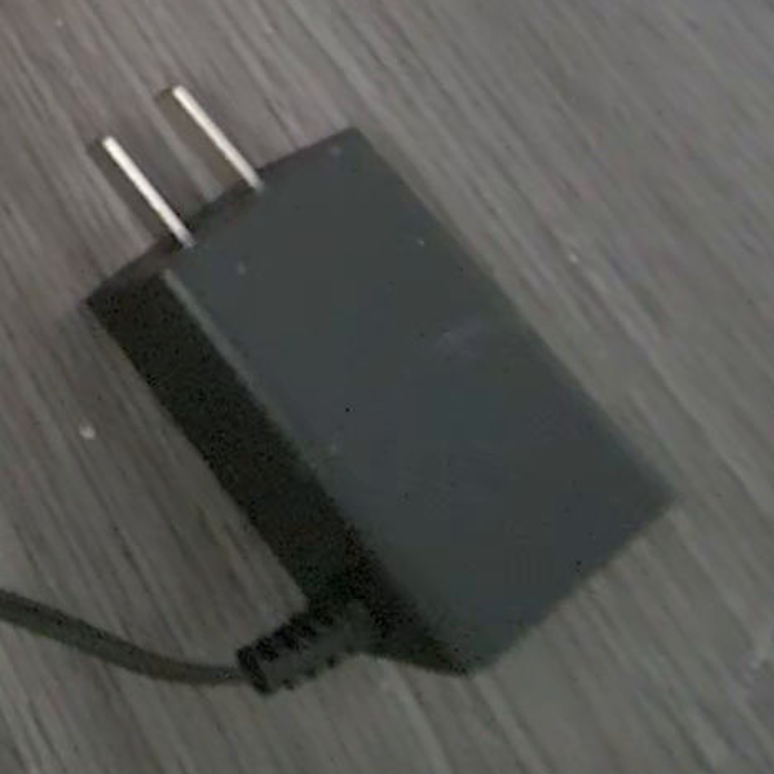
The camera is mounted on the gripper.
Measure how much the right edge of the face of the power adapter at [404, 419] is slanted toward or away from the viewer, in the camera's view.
34 degrees away from the viewer.
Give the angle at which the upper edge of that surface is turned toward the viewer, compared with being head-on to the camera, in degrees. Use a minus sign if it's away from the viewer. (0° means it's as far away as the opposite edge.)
-7
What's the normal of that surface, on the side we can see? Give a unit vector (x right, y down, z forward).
(0.54, -0.12, -0.83)
